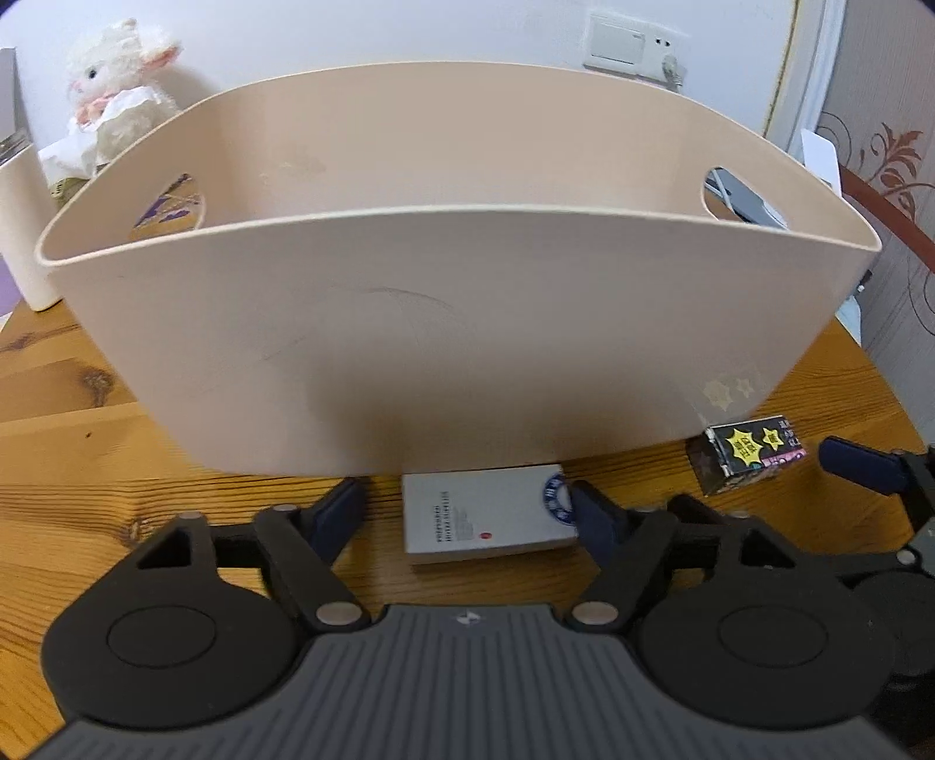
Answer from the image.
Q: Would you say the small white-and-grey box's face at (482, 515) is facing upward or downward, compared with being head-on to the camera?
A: Upward
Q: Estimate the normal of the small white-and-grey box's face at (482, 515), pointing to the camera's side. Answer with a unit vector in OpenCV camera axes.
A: (0.03, -0.63, -0.78)
